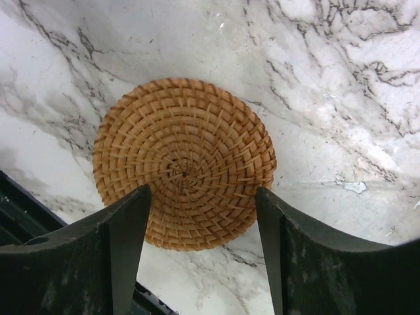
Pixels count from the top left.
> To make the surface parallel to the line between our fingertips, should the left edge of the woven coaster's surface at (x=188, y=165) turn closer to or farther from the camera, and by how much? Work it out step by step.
Normal (right, down, forward): (-0.08, 0.27, -0.96)
Line between the fingertips: (1.00, -0.02, -0.02)
Result: Turn it 4 degrees closer to the camera
